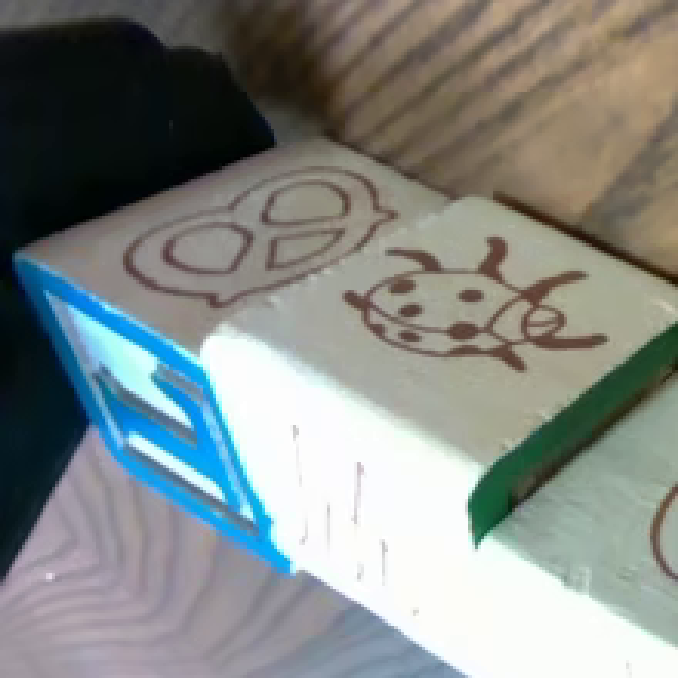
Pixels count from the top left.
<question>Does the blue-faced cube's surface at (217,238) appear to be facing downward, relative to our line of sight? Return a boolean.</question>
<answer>false</answer>
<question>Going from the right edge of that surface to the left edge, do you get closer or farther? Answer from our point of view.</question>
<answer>farther</answer>
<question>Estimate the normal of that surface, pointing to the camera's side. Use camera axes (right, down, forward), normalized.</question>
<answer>(-0.25, -0.71, -0.65)</answer>
